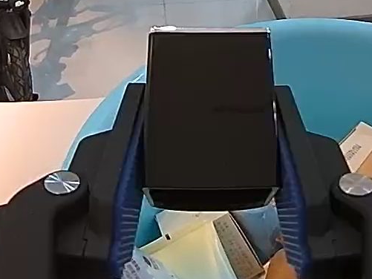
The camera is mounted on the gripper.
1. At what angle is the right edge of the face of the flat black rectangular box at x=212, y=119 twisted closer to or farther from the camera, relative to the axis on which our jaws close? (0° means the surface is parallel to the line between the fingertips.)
closer to the camera by 1°
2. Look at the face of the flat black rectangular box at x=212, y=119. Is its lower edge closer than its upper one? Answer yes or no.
yes
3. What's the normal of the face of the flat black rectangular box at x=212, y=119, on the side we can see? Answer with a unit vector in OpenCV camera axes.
[-0.04, -0.24, -0.97]
